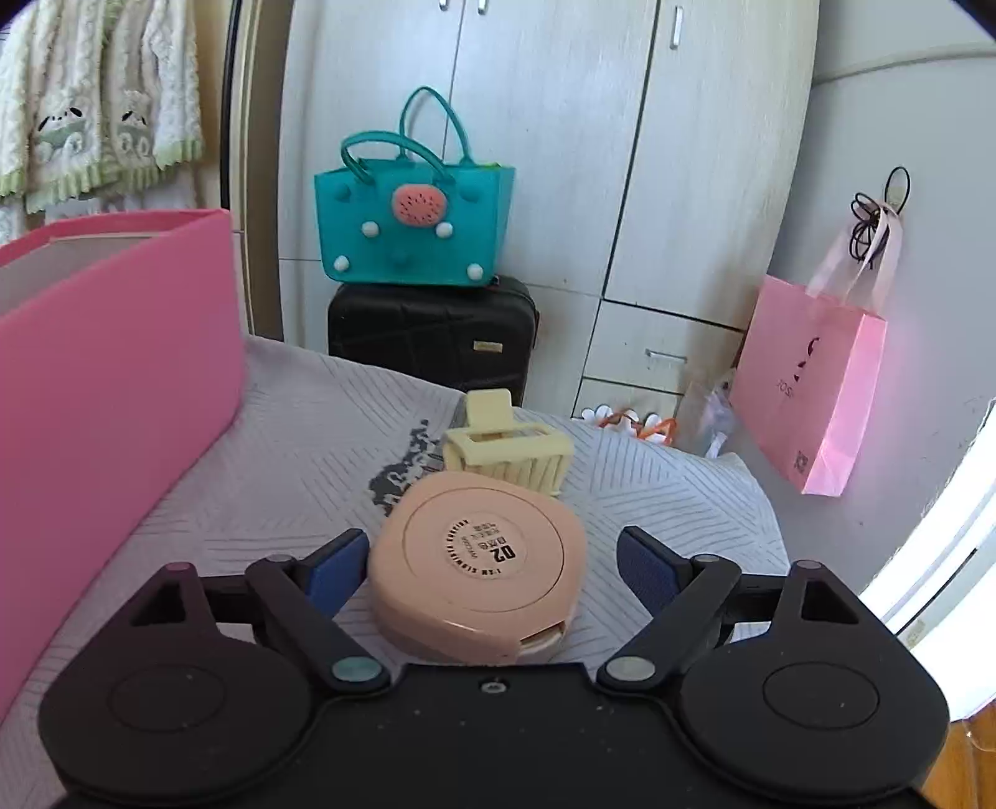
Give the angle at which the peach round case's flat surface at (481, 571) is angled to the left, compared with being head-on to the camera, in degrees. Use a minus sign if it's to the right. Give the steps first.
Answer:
Normal (right, down, forward): x=0.18, y=-0.80, z=-0.57
Result: -10
